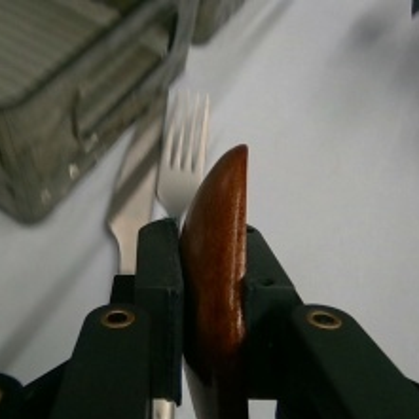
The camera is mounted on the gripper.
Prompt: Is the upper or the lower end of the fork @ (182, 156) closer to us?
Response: the lower end

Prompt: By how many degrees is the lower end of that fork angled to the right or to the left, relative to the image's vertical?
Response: to the left by 13 degrees

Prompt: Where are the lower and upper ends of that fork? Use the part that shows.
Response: (168, 217) and (196, 93)

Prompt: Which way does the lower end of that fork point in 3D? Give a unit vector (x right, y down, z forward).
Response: x=-0.13, y=0.81, z=-0.57

